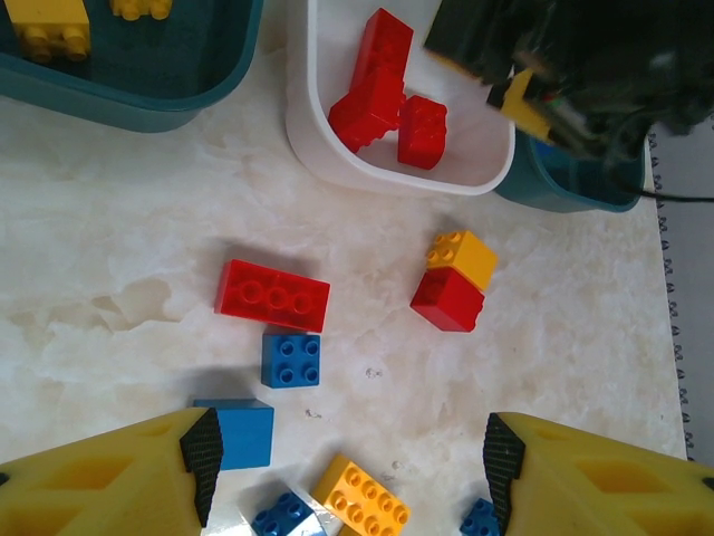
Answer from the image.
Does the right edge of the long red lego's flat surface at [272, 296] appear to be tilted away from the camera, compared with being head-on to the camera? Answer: Yep.
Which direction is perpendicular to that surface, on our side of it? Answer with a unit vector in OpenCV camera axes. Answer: x=0.49, y=-0.03, z=-0.87
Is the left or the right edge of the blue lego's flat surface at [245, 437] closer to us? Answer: Left.
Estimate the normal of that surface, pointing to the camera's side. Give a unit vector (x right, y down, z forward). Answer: x=0.51, y=-0.08, z=-0.85
